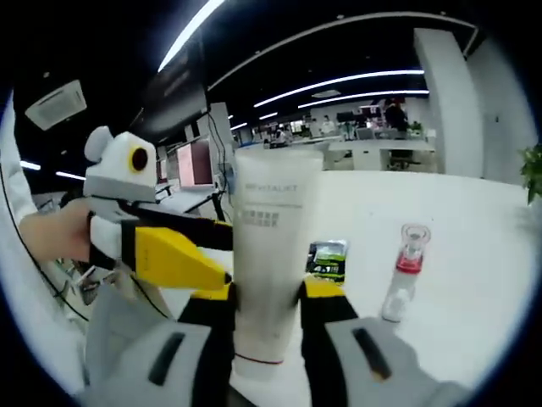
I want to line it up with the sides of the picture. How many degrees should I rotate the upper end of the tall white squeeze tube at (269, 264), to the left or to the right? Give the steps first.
Ends: upper (283, 146); lower (253, 378)
Result: Turn it 7 degrees left.
